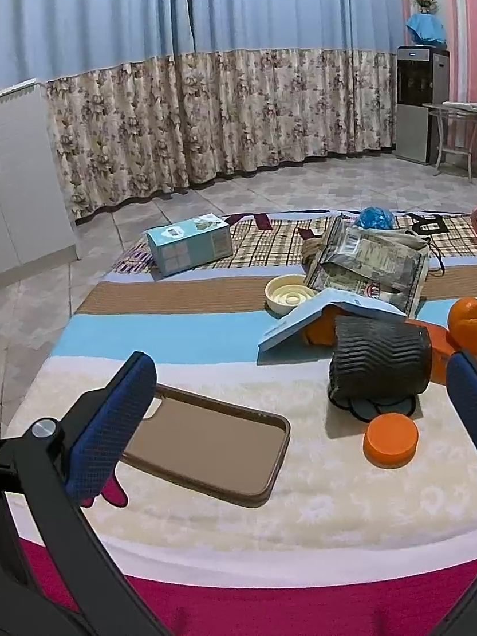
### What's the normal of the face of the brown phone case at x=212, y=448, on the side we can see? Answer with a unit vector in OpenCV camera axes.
[-0.13, -0.81, -0.57]

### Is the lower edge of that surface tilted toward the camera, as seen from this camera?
yes

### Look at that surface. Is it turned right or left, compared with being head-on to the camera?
left

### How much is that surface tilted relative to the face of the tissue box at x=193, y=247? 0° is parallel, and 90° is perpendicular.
85°

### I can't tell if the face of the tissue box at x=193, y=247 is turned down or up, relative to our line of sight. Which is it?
down

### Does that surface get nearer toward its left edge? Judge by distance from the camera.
yes

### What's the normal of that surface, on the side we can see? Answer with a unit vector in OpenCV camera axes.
[0.41, 0.41, -0.81]

